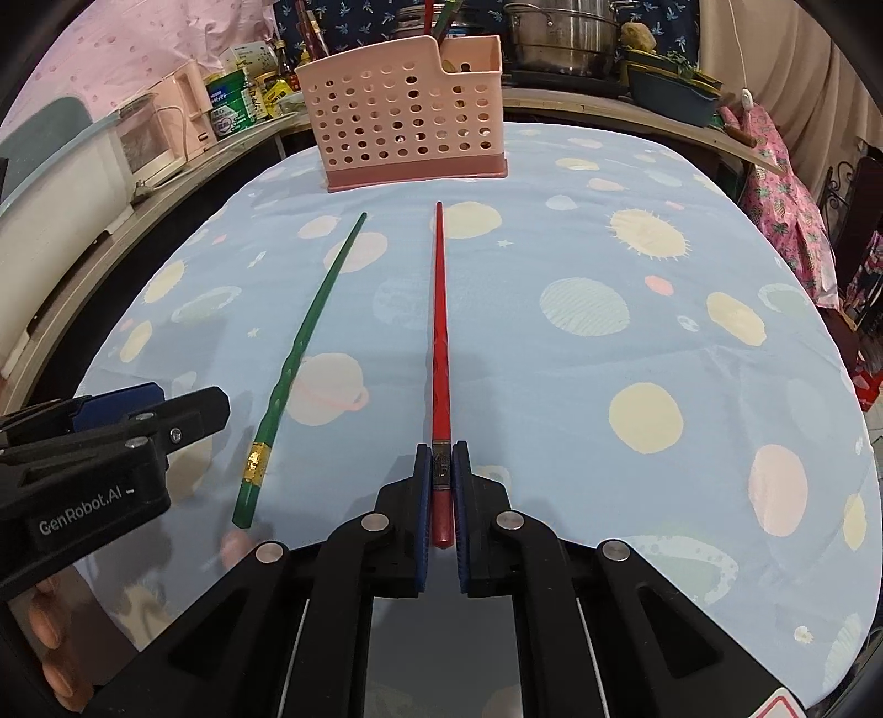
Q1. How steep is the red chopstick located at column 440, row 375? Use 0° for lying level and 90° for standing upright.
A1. 3 degrees.

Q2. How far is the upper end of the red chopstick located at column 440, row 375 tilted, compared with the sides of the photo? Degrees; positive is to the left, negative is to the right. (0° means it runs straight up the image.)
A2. 1

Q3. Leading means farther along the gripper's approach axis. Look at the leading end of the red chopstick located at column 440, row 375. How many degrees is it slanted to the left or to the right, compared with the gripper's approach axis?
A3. 1 degree left.

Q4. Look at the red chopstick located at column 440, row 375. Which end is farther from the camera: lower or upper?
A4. Upper.

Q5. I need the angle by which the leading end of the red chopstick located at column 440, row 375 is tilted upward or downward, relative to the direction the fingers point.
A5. 36 degrees up.

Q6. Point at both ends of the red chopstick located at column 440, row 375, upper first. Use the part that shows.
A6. column 439, row 201 and column 442, row 549

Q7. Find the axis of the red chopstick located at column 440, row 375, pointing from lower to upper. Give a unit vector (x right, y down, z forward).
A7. x=-0.01, y=-0.75, z=0.66

